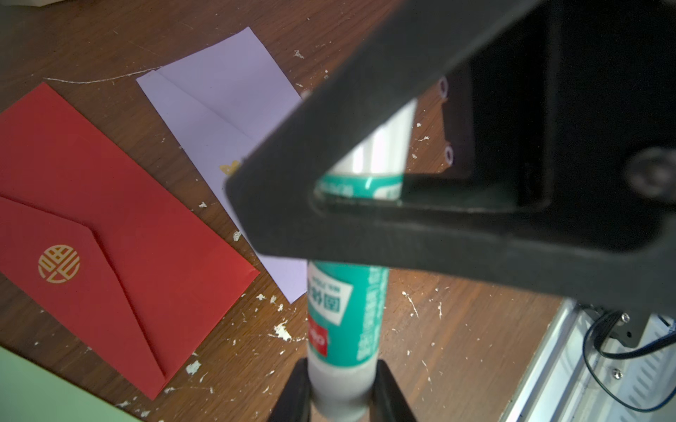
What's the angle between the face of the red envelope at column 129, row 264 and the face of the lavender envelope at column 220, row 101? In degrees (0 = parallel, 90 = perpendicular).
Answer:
0°
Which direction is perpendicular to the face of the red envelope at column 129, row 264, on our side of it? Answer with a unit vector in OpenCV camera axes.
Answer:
x=0.21, y=-0.22, z=-0.95
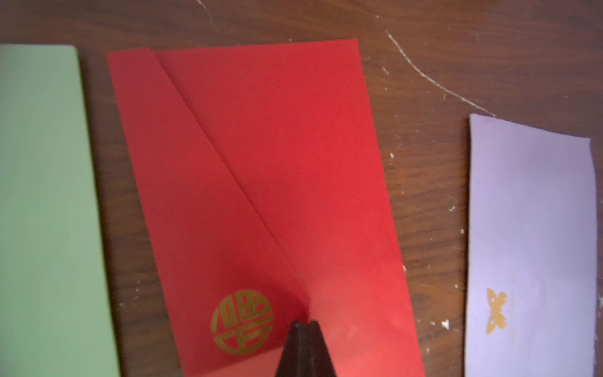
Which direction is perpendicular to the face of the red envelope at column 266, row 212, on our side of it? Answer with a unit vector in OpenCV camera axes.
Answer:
x=0.24, y=-0.12, z=-0.96
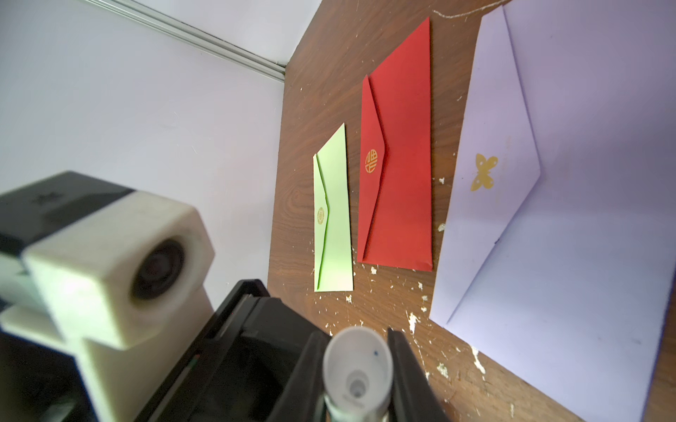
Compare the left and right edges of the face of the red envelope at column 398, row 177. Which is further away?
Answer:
the left edge
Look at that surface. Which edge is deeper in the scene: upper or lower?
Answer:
the upper edge
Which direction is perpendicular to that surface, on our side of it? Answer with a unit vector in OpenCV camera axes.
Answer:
x=-0.86, y=-0.13, z=-0.50
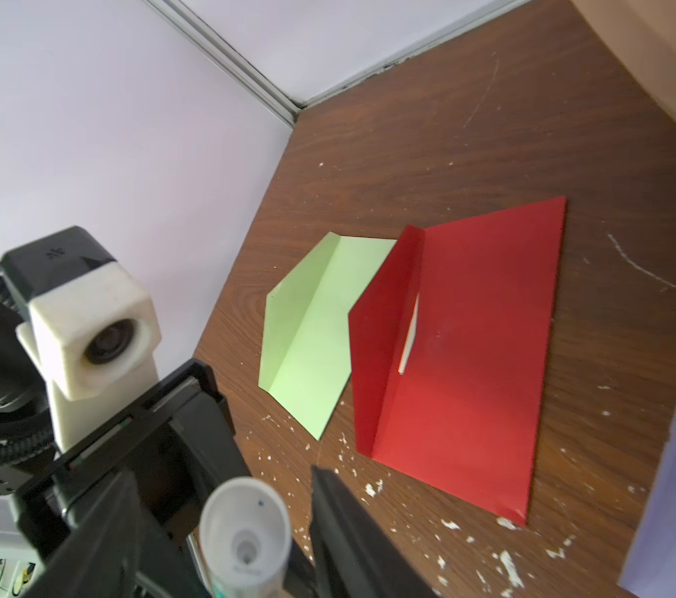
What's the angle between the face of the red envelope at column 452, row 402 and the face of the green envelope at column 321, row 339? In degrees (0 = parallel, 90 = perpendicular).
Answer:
3°
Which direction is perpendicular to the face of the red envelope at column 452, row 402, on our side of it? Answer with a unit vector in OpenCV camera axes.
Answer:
x=-0.66, y=-0.39, z=-0.65
